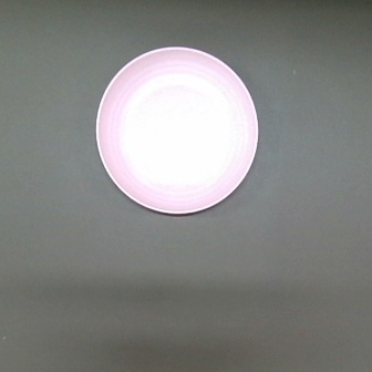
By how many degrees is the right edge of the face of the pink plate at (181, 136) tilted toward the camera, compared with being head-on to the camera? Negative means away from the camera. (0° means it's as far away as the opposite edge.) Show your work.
Normal (right, down, forward): [0.00, -0.05, -1.00]
Result: 1
